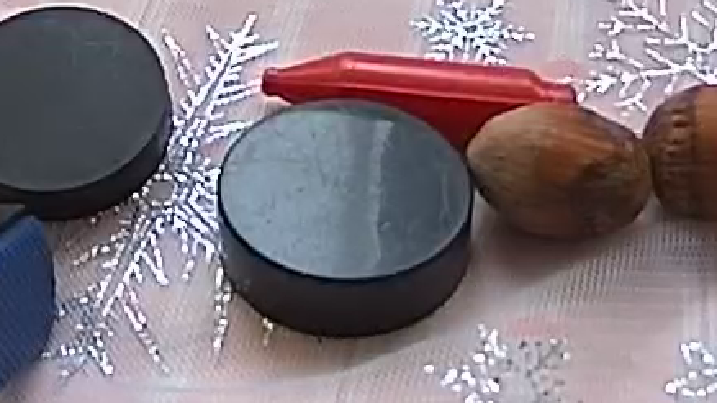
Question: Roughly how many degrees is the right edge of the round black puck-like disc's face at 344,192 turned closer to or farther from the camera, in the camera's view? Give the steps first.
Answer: Normal (right, down, forward): [0.02, -0.65, -0.76]
Result: 1 degree farther from the camera

